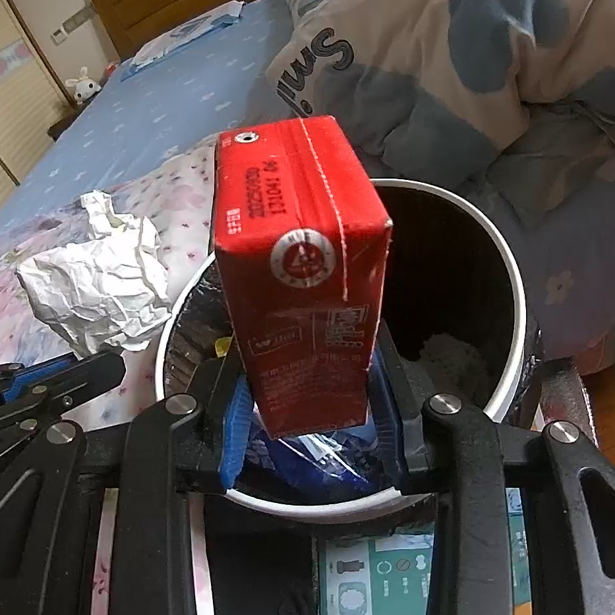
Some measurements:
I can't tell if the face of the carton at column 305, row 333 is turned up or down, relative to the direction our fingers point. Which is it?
down
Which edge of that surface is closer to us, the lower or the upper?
upper
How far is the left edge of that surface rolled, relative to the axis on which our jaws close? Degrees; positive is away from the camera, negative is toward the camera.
-5
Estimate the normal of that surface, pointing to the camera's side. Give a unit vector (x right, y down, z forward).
x=0.08, y=0.75, z=-0.66
